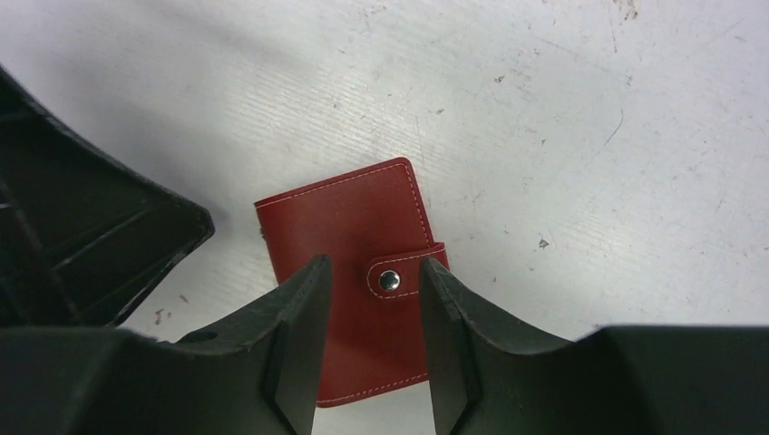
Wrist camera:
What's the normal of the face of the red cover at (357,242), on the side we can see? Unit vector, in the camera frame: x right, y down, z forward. x=0.02, y=0.07, z=-1.00
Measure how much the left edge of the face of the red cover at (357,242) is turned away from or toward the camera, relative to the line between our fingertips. 0°
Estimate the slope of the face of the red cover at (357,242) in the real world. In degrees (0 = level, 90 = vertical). 1°
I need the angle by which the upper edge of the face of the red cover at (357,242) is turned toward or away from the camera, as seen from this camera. Toward by 8°
